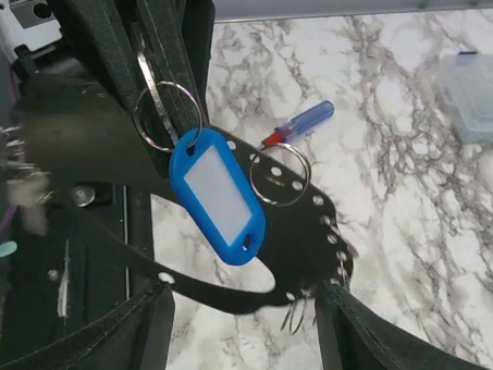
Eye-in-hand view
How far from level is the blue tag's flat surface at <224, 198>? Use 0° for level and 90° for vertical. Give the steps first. Normal (right, down, forward): [0.72, -0.06, -0.69]
Up: [0.03, -0.59, -0.81]
Result: 52°.
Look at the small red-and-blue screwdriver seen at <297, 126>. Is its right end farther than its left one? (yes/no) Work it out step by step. Ends: right <333, 105>; left <261, 146>
Axis, left to right (right, down, forward): [0.79, -0.48, 0.39]
Result: Yes.
